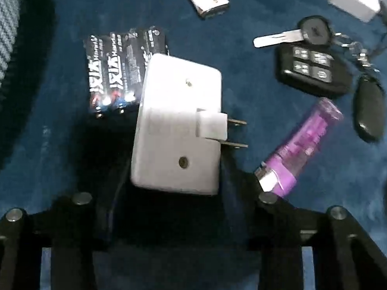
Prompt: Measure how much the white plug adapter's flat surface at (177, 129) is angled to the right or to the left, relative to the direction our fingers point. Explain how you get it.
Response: Normal (right, down, forward): [0.31, -0.15, -0.94]
Fingers: [-0.07, -0.47, 0.88]
Result: 17° right

